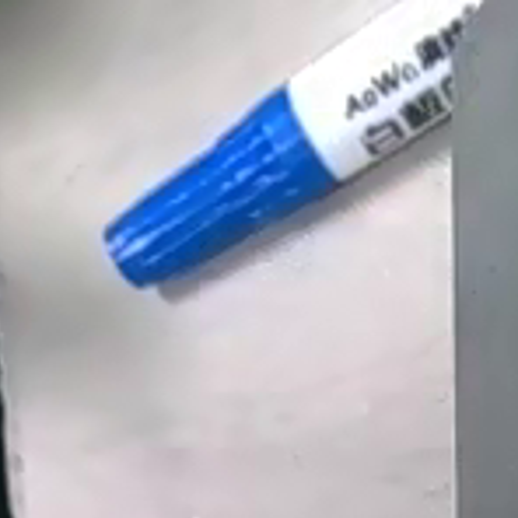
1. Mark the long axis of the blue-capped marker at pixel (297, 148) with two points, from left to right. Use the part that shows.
(114, 261) and (490, 30)
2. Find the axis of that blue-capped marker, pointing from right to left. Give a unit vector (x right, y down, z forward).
[-0.82, 0.45, 0.36]
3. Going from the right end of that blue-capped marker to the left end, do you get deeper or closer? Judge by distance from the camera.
deeper
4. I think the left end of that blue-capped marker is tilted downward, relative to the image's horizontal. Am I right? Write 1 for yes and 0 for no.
1
